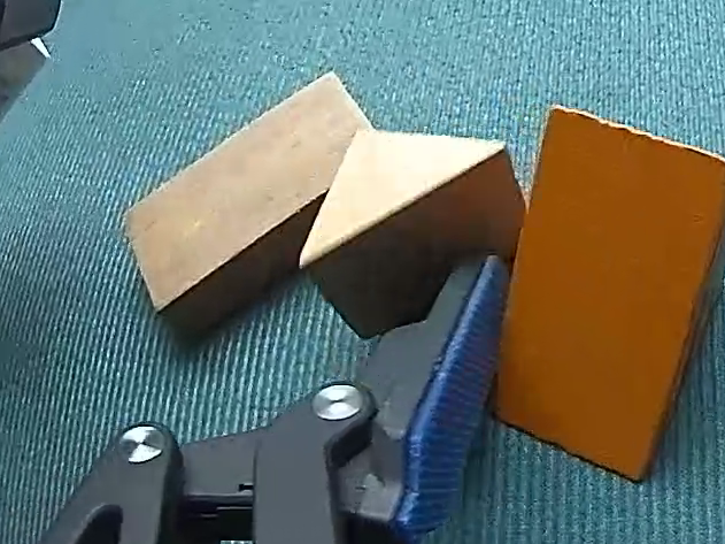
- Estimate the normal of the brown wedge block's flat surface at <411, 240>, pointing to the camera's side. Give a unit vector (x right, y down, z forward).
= x=0.21, y=0.65, z=-0.73
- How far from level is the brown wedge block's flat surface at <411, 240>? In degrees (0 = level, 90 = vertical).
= 72 deg
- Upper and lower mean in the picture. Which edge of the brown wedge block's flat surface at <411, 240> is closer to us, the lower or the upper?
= upper
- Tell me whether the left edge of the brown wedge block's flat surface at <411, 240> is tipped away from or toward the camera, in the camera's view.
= toward
